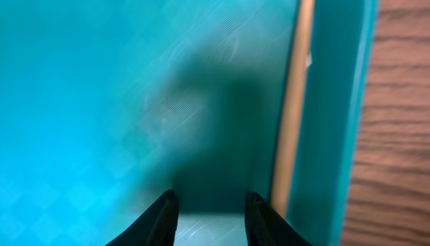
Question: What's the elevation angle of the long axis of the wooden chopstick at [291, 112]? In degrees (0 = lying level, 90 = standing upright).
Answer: 1°

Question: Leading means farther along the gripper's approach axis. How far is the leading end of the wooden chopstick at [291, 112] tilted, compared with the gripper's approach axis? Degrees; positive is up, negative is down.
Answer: 74

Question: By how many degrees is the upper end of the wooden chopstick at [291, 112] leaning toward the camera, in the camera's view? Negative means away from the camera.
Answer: 7

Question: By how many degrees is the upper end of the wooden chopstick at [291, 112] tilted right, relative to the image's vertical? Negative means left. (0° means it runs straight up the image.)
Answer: 8

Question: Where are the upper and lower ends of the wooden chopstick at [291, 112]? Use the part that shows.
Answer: [307, 0] and [276, 215]

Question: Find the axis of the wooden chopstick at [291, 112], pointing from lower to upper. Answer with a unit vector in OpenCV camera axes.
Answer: (0.08, -0.98, -0.18)

